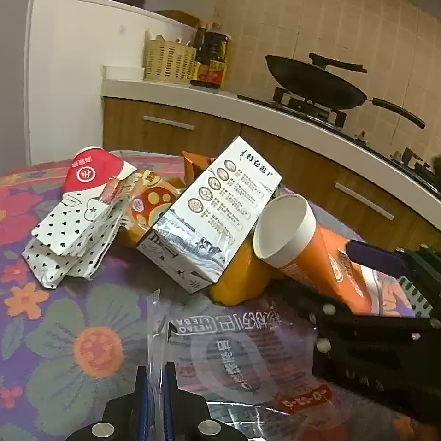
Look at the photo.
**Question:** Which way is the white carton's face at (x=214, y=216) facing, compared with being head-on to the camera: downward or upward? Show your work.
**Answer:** Normal (right, down, forward): (0.53, -0.41, -0.75)
Result: Up

